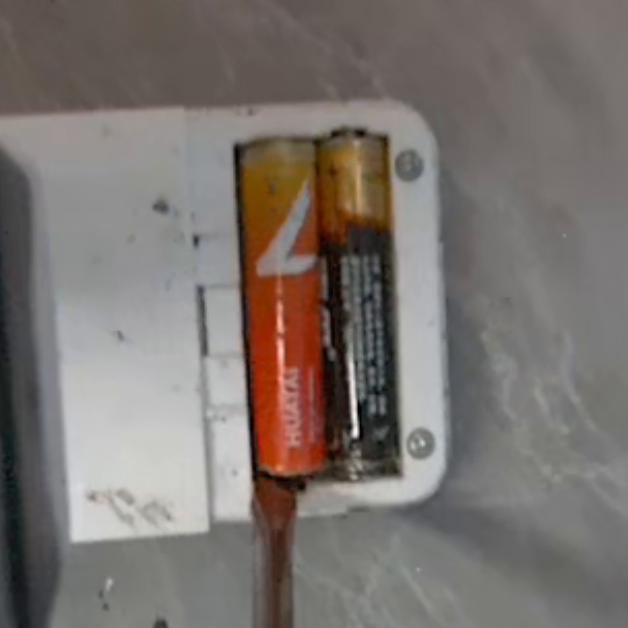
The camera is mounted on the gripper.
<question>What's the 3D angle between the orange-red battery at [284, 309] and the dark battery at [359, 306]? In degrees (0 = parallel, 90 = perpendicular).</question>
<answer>3°.</answer>
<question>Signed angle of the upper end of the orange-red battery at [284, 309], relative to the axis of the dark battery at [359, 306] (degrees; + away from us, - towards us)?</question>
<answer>3</answer>
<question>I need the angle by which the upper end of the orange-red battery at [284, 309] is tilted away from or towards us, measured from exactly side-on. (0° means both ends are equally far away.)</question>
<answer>Away by 3°.</answer>
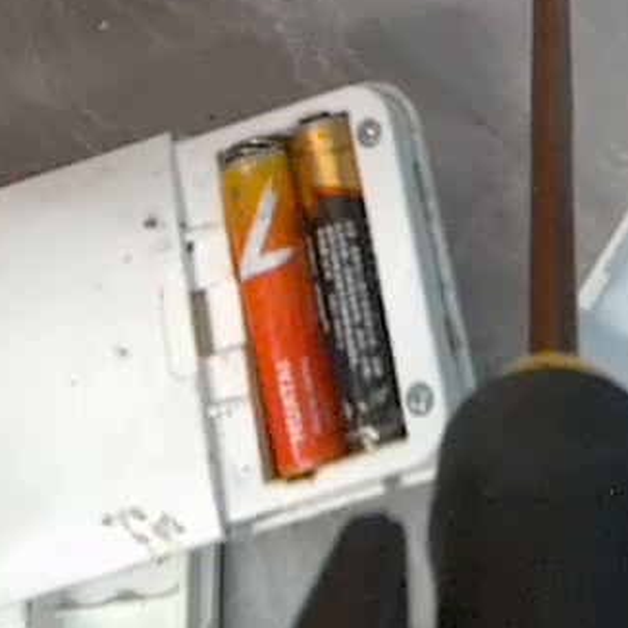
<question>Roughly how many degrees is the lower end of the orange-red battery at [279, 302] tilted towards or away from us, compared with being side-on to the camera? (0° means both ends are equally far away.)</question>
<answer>Towards by 10°.</answer>
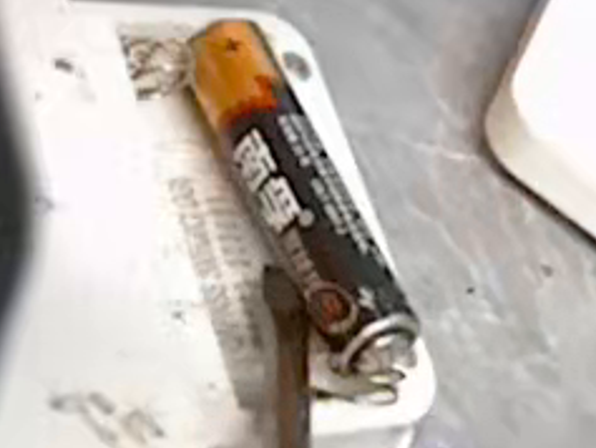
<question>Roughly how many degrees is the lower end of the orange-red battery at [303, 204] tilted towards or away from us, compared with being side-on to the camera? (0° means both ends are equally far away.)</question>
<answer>Towards by 23°.</answer>
